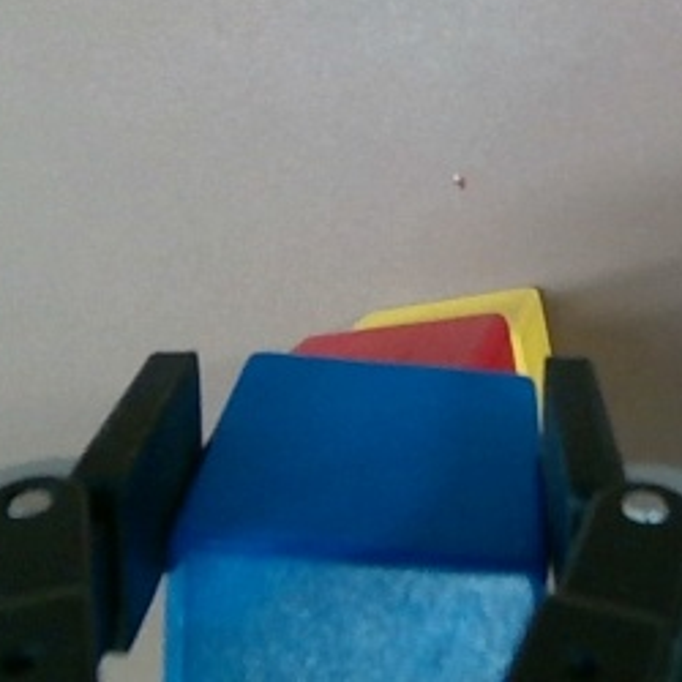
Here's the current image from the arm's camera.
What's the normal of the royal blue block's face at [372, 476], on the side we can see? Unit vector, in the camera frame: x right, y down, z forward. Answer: [-0.05, -0.84, -0.54]
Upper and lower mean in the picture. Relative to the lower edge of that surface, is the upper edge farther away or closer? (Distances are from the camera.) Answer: farther away
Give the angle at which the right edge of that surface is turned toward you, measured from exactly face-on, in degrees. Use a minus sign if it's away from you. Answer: 3
